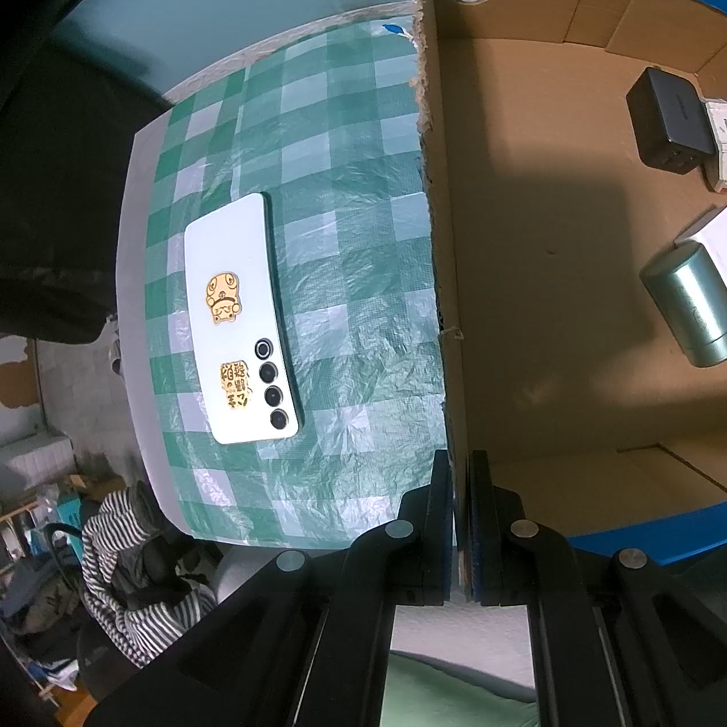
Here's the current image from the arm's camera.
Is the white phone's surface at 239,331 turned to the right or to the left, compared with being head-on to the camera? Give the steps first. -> Normal (right, down, forward): (-0.26, 0.10, -0.96)
Result: to the left
